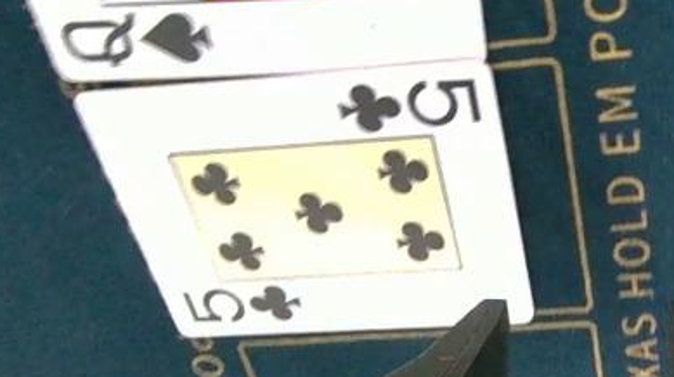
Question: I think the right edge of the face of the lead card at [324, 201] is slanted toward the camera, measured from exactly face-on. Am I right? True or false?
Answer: true

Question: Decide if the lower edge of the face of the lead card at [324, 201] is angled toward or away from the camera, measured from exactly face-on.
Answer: away

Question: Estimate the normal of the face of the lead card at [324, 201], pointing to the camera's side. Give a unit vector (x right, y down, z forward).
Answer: (-0.35, 0.45, -0.82)

